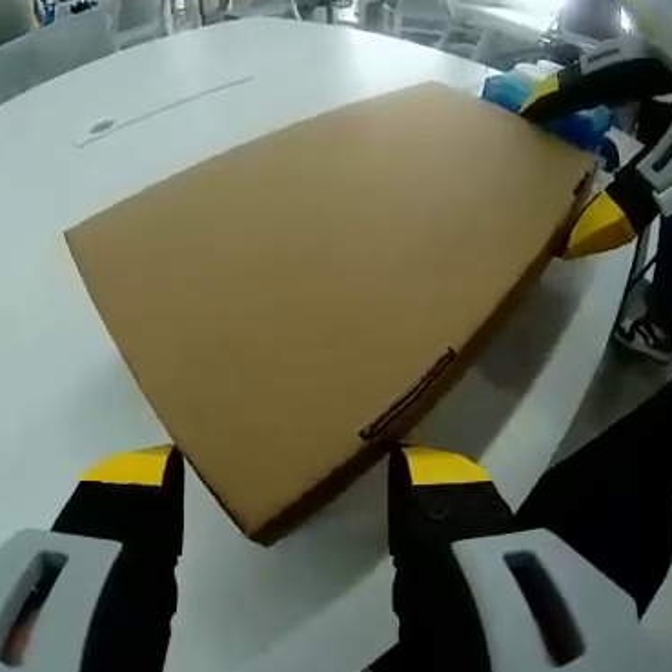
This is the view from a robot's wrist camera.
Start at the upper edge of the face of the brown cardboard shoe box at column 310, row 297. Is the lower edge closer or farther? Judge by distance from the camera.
Closer.
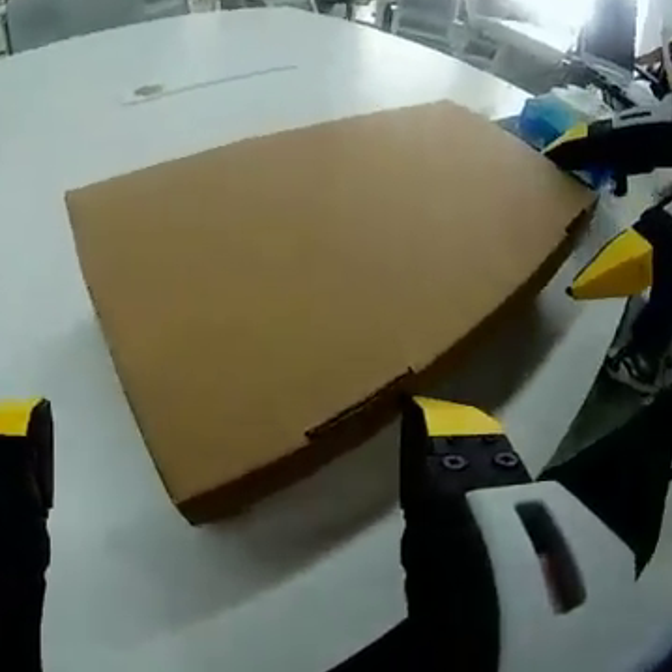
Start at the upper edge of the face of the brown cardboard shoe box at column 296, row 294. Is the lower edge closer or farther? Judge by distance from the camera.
Closer.
